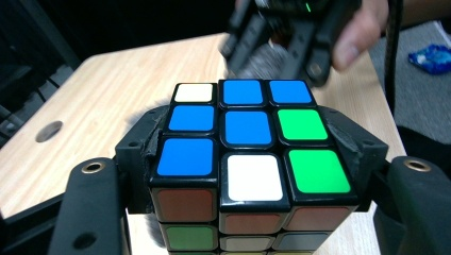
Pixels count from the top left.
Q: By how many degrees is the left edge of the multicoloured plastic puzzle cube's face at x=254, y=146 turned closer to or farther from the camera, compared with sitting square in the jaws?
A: 0 deg.
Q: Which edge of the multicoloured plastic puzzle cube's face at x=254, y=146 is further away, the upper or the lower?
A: The upper edge.
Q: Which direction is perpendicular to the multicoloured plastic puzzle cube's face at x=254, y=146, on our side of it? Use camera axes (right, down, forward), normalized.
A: [0.00, -0.67, -0.74]
